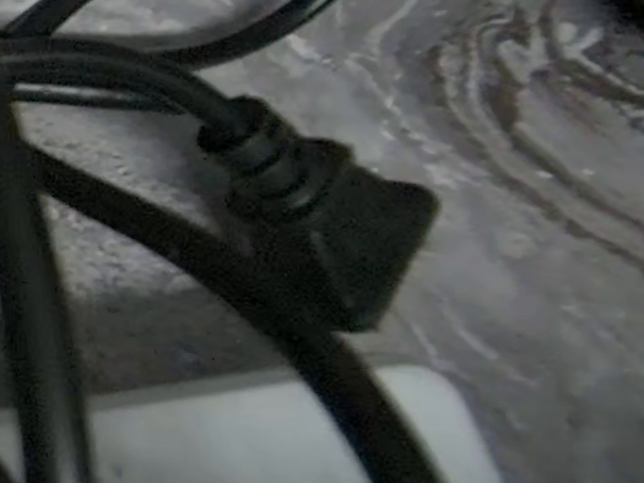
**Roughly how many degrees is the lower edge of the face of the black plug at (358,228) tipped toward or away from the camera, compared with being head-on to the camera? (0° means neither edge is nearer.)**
Away from the camera by 3 degrees

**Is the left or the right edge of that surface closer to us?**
The left edge

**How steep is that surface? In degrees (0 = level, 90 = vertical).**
22 degrees

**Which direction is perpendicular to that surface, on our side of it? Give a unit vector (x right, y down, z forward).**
[0.73, 0.04, -0.68]

